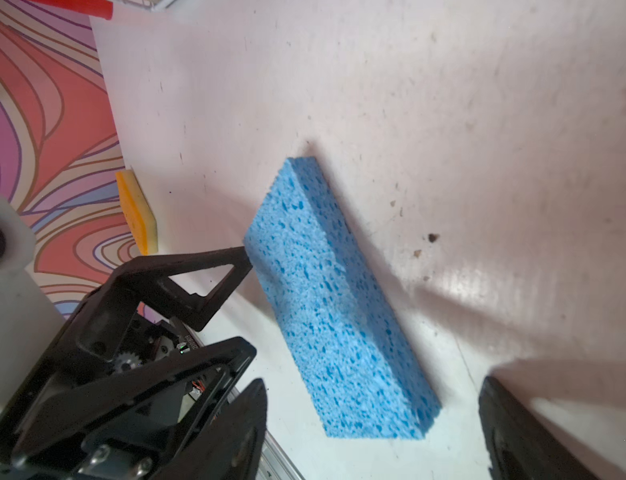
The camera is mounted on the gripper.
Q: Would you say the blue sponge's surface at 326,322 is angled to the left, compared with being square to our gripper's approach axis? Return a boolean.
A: True
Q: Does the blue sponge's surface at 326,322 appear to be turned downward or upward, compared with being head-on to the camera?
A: Down.
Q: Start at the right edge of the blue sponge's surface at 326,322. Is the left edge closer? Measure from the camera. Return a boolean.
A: False
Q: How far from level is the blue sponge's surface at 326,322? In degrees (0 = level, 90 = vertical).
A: 1 degree.
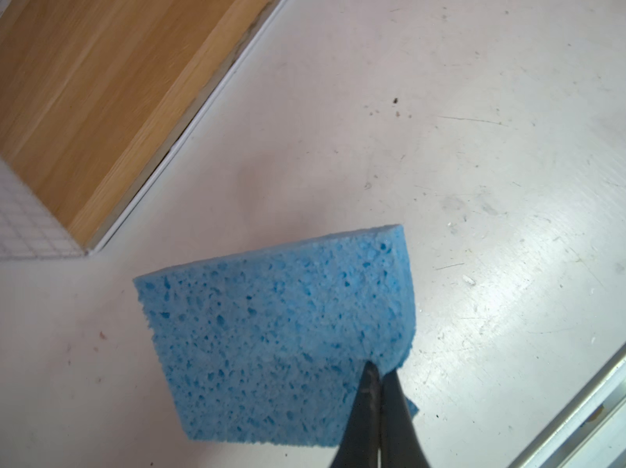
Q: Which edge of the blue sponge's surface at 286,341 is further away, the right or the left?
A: Left.
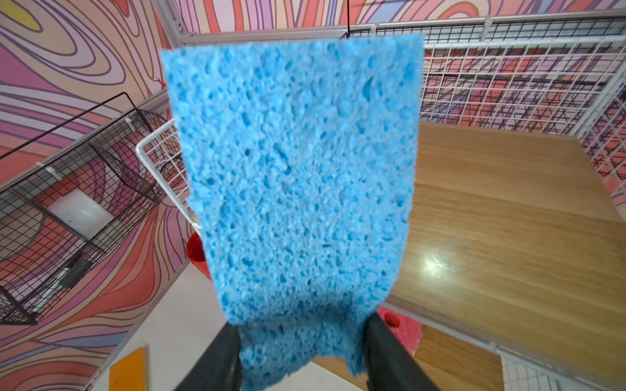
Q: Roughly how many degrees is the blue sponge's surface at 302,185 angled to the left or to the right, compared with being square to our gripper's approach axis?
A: Right by 5 degrees.
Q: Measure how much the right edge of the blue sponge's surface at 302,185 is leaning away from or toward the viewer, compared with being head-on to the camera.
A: Away by 6 degrees.
